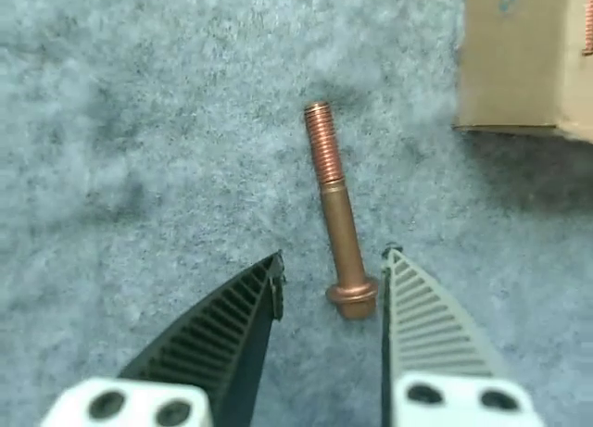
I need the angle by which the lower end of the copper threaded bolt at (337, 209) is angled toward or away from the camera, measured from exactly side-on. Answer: 8° away from the camera
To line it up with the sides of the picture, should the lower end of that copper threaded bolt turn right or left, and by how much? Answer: Turn it 12° left
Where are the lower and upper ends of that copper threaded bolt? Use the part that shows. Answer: (360, 318) and (315, 102)
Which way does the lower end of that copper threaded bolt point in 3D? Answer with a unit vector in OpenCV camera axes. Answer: x=0.21, y=0.97, z=0.11
